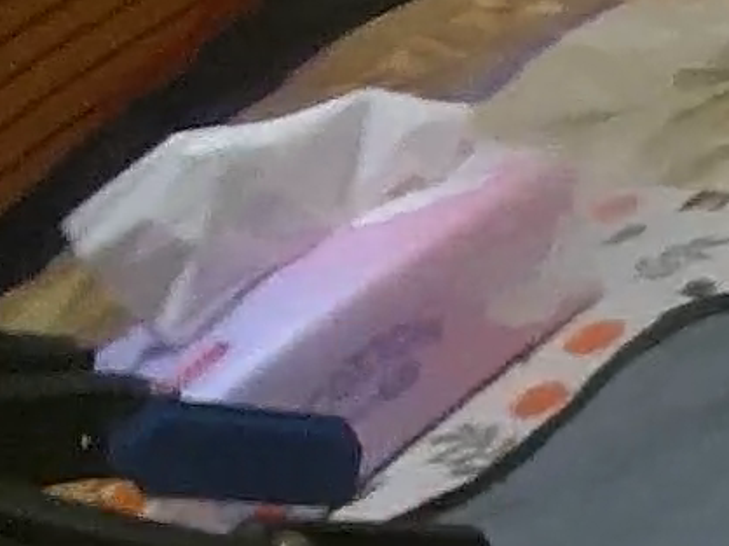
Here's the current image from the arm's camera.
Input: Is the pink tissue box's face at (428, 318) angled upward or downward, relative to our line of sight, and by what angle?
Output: 13° downward
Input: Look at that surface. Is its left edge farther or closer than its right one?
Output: Closer
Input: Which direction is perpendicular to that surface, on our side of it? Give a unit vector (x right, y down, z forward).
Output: [0.47, 0.17, -0.87]
